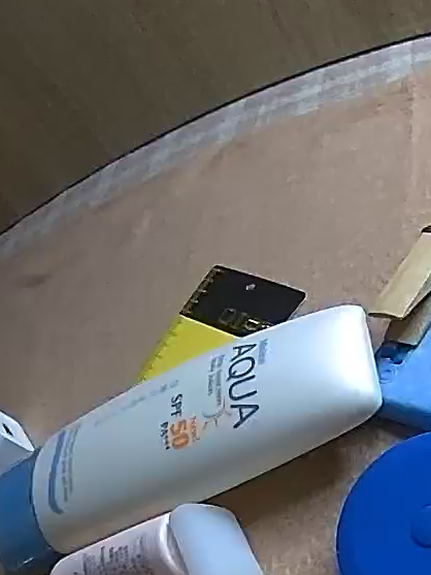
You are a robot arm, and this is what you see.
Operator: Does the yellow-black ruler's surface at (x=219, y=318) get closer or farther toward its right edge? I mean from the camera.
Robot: Closer
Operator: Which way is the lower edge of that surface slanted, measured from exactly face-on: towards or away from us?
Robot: Towards us
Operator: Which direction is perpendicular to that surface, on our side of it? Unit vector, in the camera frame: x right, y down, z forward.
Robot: (-0.55, -0.57, -0.61)
